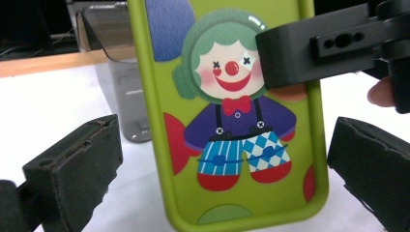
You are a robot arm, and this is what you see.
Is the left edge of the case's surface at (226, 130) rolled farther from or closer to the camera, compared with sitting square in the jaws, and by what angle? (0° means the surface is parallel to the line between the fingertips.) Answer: closer by 2 degrees
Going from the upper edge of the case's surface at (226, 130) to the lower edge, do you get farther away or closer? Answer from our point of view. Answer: farther away
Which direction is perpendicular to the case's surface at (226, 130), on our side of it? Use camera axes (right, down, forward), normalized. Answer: x=0.04, y=0.07, z=-1.00
